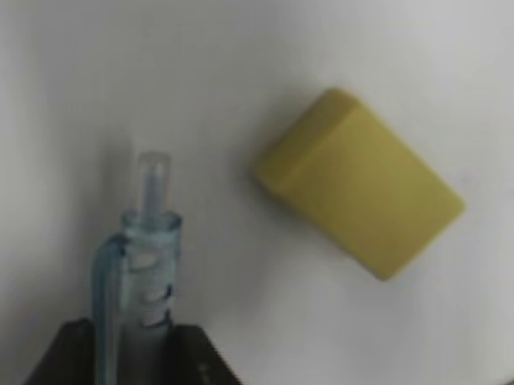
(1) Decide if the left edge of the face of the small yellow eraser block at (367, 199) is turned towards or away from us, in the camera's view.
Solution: towards us
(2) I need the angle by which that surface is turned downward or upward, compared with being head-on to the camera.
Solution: downward by 29 deg
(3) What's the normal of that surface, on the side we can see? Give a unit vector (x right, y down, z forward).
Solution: [0.24, 0.44, -0.87]
